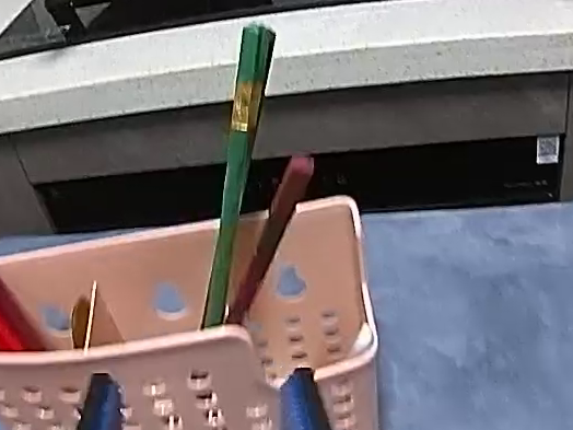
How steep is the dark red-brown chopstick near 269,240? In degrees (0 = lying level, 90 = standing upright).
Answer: 63°.
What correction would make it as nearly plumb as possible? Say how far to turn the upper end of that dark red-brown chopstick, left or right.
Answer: Turn it 26° left.
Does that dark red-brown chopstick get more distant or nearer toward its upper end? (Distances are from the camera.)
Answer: Nearer.
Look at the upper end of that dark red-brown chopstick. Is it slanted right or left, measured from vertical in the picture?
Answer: Right.
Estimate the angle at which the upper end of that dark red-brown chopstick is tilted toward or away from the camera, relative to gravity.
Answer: 7° toward.
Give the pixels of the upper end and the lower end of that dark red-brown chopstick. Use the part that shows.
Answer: 305,155 and 232,325
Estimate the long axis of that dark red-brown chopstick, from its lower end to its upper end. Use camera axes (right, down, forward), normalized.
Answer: (0.31, -0.71, -0.63)
